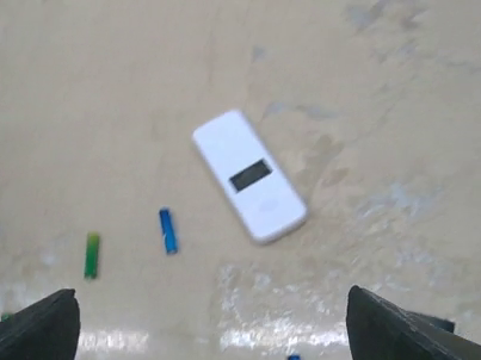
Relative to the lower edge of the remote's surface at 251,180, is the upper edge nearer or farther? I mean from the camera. farther
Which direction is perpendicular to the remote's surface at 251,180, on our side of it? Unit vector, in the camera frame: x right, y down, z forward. (-0.13, -0.44, -0.89)
